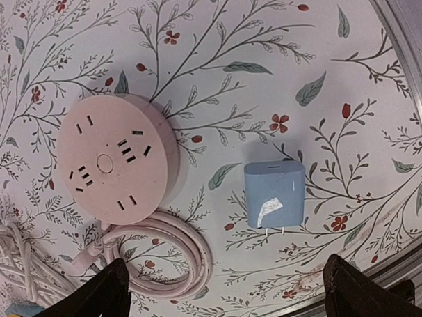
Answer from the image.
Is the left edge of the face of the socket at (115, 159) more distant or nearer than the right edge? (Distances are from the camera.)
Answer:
More distant.
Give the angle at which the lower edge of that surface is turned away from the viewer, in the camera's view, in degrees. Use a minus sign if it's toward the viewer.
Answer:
17
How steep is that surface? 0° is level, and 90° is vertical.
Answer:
0 degrees.
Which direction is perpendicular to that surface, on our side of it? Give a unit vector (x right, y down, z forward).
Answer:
x=-0.14, y=0.25, z=-0.96
